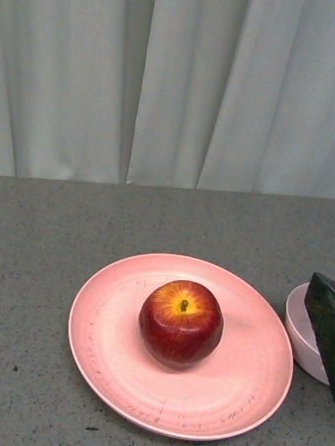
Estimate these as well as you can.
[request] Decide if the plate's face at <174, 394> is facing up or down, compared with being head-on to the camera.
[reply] up
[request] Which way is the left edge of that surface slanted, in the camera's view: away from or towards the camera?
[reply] towards
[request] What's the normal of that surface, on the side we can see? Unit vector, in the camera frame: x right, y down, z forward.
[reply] (0.15, -0.80, -0.58)
